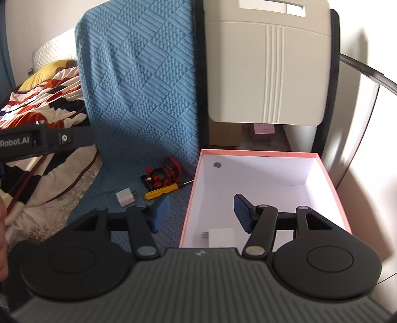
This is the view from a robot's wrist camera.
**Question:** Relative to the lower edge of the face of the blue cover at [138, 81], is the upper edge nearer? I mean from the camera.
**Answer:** Yes

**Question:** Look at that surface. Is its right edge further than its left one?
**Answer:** No

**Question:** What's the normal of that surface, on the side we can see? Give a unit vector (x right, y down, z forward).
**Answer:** [-0.20, 0.56, -0.80]

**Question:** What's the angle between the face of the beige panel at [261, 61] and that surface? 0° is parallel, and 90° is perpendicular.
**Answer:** 5°

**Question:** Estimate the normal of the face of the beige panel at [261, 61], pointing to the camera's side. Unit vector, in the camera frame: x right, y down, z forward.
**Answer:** [-0.11, 0.55, -0.83]

